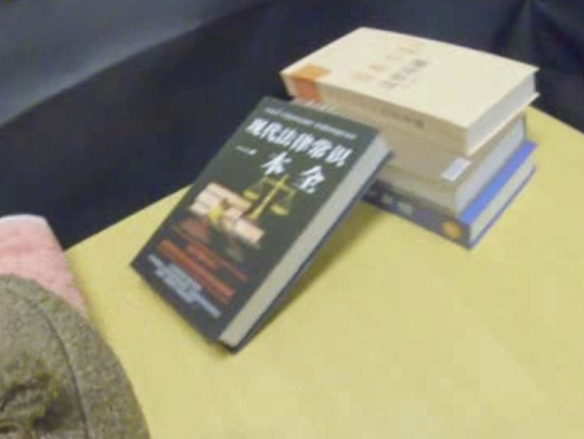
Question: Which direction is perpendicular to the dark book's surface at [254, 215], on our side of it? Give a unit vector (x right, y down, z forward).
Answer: [-0.45, -0.46, -0.77]

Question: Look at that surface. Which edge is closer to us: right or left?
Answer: right

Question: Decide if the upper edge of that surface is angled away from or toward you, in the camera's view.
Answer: away

